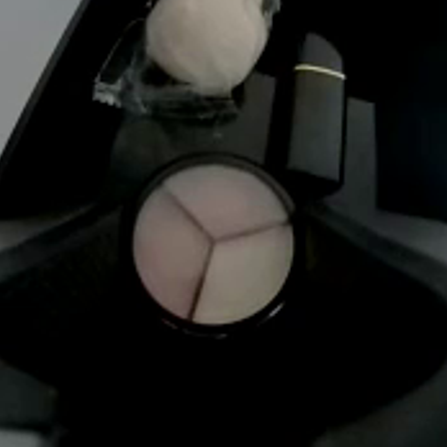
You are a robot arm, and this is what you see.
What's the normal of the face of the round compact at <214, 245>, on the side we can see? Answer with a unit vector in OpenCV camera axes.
[0.11, -0.12, -0.99]
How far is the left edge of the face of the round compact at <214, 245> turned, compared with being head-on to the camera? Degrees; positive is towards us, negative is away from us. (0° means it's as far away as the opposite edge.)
5
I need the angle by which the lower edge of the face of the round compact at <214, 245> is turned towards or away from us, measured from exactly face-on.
4 deg towards us.
